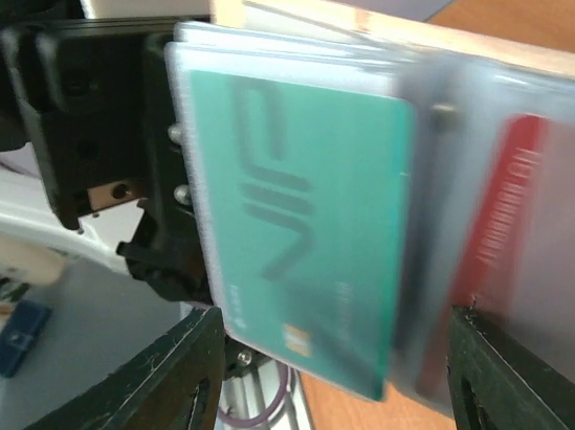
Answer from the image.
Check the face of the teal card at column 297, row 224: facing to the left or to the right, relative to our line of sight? Left
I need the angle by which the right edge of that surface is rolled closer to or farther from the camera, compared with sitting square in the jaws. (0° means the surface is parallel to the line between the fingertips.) Closer by 28 degrees
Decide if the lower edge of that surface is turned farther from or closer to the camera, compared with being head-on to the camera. Farther
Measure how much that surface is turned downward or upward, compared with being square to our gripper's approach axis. Down by 1 degree
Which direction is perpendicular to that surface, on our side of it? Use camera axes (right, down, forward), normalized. x=-0.56, y=0.45, z=-0.69
